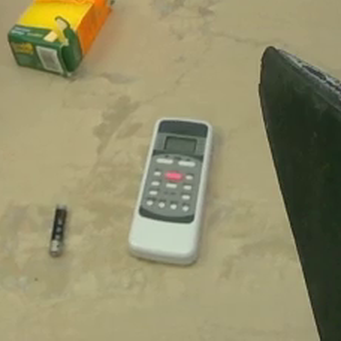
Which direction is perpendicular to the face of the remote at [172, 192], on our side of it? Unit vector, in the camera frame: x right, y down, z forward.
(-0.09, -0.58, -0.81)
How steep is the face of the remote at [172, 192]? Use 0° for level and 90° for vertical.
1°
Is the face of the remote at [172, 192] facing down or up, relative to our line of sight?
up
